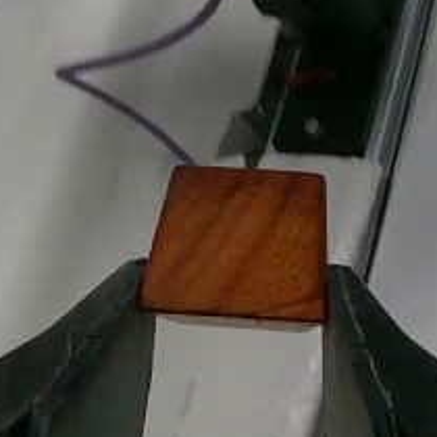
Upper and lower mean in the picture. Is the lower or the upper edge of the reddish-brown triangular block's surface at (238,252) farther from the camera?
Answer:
the upper edge
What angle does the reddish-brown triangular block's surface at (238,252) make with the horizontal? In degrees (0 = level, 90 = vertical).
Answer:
36°
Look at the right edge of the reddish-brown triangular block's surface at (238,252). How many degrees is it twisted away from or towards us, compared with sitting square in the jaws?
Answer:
1° away from us
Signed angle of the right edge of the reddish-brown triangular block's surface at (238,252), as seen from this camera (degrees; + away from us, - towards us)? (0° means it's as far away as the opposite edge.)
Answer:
-1
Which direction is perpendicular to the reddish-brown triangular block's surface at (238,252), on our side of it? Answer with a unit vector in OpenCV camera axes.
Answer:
x=-0.03, y=-0.80, z=-0.60
